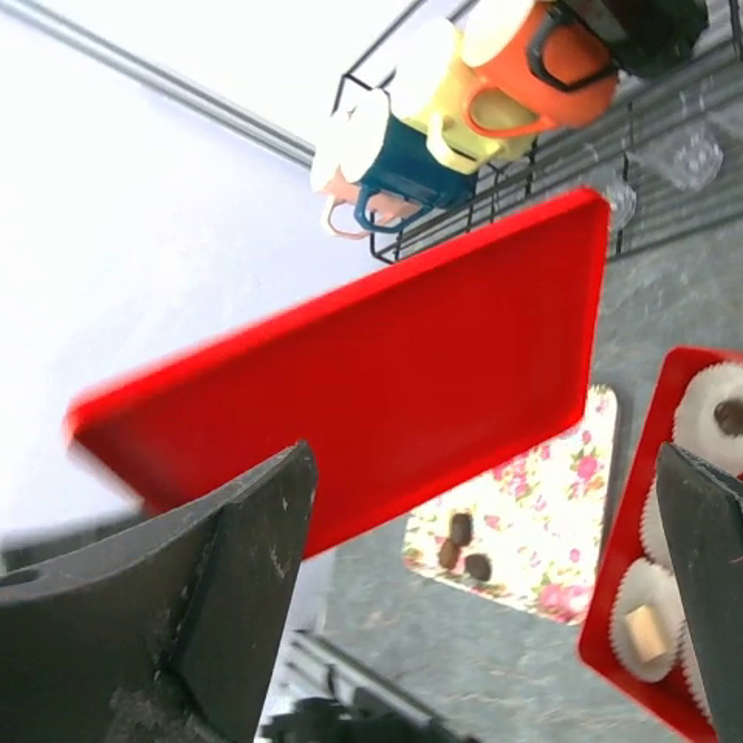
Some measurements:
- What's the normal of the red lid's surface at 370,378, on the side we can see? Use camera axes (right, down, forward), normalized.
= [0.36, 0.65, -0.67]
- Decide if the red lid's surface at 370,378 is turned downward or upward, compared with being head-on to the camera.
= down
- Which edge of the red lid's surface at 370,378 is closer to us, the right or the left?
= left
